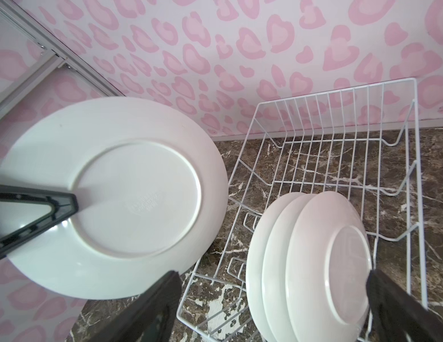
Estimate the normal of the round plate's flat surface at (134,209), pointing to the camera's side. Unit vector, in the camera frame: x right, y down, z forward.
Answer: (0.24, 0.02, -0.97)
